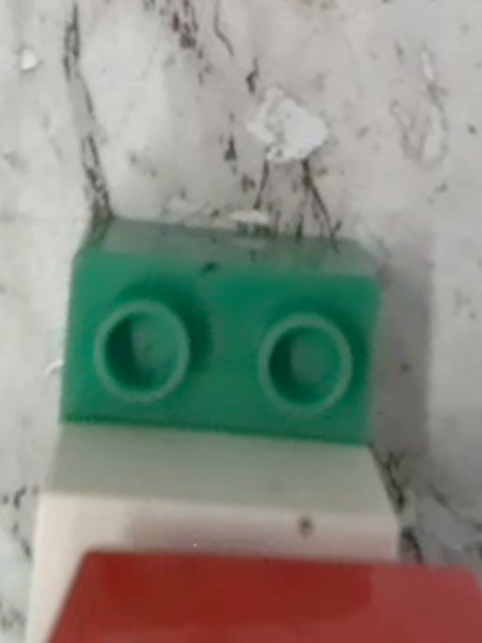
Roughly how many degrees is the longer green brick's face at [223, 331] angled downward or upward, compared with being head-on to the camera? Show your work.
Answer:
Normal (right, down, forward): (0.05, 0.25, -0.97)
Result: down by 15°
